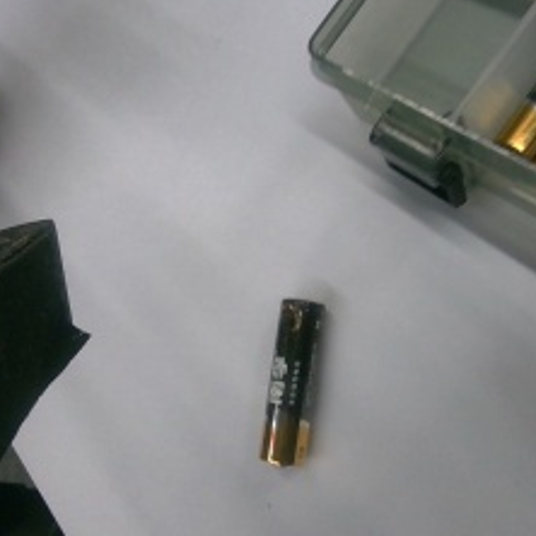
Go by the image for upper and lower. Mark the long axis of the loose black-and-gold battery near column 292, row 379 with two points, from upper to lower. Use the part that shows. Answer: column 301, row 299 and column 282, row 465
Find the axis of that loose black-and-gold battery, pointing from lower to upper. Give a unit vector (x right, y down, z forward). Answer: x=0.12, y=-0.99, z=0.11
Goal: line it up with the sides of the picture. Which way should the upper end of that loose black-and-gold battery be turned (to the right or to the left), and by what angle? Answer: turn it to the left by 6 deg
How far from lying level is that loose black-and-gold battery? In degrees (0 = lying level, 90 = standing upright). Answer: 2 deg
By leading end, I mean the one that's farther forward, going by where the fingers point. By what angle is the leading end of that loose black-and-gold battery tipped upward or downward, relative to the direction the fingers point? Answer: upward by 63 deg
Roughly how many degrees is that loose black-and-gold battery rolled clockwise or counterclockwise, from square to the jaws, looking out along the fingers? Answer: clockwise by 7 deg
